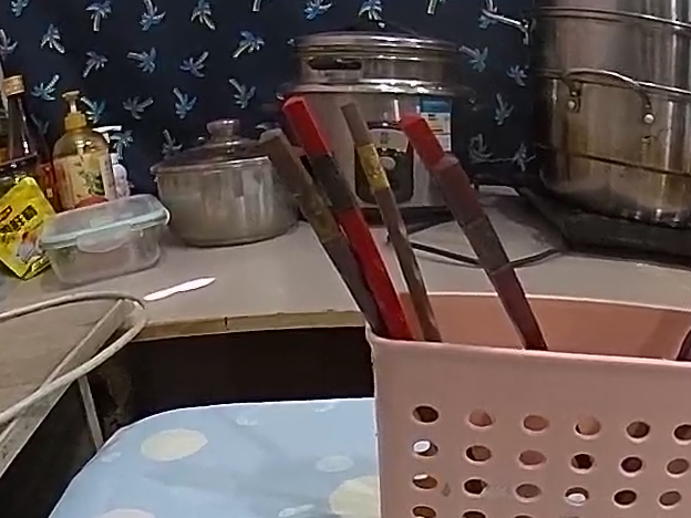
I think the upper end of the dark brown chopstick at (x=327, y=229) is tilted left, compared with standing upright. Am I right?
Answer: Yep
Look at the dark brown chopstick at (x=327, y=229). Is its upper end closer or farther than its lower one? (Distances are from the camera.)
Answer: Closer
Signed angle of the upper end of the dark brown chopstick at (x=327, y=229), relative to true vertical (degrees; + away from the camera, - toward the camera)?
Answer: -9
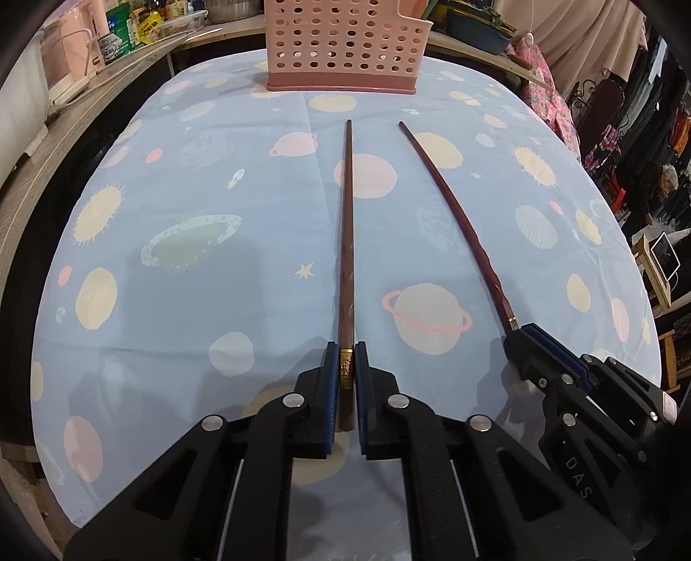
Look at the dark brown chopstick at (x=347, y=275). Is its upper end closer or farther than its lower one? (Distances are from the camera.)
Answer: Farther
